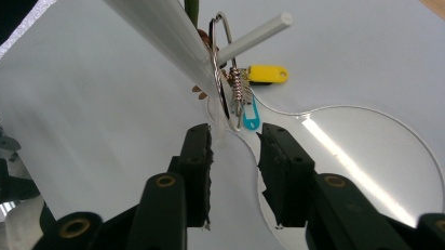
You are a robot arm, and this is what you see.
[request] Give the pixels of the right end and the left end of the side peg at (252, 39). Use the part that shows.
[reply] (291, 16) and (216, 60)
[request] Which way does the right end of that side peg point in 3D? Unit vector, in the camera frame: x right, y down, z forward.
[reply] (0.69, -0.20, -0.69)
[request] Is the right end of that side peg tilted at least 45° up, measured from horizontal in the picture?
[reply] no
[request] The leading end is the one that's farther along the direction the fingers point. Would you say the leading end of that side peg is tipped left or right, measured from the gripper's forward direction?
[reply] left
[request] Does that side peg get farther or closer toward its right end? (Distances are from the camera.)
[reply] closer
